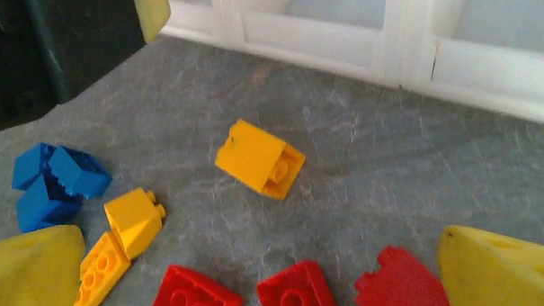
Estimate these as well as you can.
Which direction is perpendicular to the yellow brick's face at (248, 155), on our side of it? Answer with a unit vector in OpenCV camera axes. x=-0.45, y=-0.26, z=-0.85
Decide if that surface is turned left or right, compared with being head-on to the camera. Left
